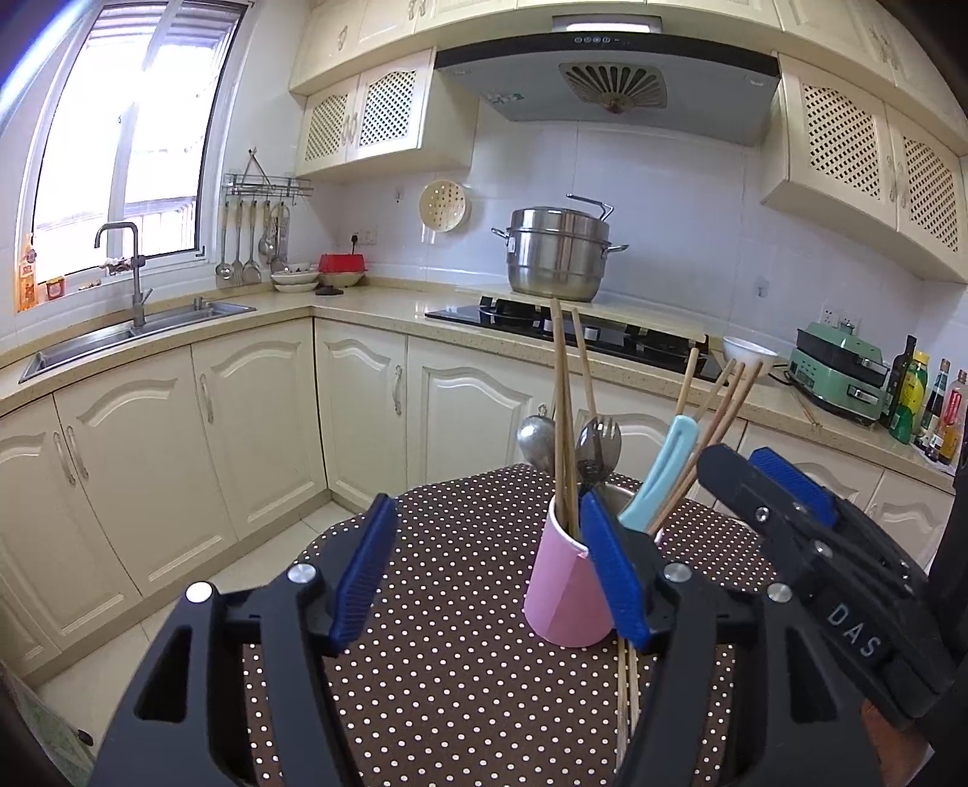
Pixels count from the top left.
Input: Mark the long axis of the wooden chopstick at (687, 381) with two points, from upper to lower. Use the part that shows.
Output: (696, 346) and (677, 416)
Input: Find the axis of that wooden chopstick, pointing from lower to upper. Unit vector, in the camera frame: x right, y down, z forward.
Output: (0.36, -0.93, 0.09)
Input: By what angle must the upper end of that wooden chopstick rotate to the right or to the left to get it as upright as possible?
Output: 0°
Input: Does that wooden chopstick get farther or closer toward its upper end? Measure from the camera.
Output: farther
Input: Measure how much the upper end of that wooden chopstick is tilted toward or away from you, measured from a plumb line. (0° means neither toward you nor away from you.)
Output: 31° away
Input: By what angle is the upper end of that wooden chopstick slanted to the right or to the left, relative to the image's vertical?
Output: 14° right
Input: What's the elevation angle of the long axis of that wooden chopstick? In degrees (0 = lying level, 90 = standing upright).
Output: 59°
